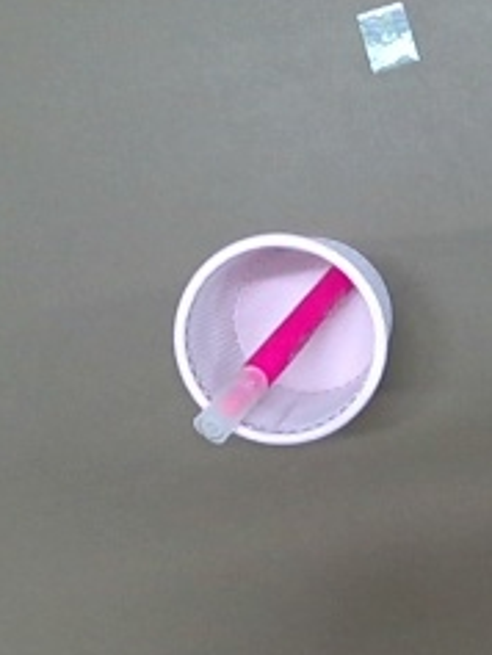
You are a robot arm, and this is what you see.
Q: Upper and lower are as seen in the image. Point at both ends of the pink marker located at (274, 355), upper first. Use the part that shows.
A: (343, 275) and (205, 437)
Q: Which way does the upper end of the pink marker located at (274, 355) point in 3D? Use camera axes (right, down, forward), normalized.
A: [0.52, -0.59, 0.62]
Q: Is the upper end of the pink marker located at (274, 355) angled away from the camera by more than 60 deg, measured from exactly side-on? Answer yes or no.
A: No.
